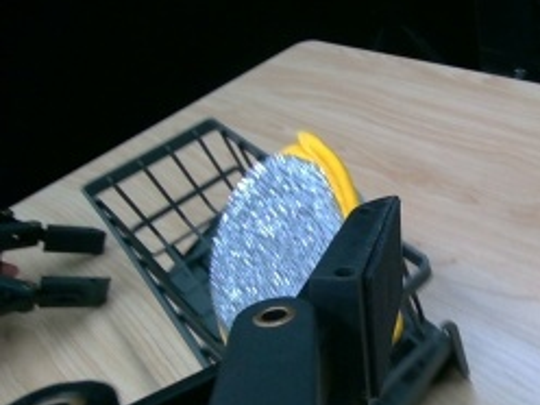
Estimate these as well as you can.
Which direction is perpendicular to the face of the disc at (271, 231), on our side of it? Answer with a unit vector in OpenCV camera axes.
x=-0.82, y=-0.10, z=-0.56
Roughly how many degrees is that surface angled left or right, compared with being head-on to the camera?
55 degrees left
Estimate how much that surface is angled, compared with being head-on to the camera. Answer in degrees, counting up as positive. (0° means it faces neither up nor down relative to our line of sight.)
6
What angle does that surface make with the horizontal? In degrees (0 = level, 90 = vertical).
44 degrees
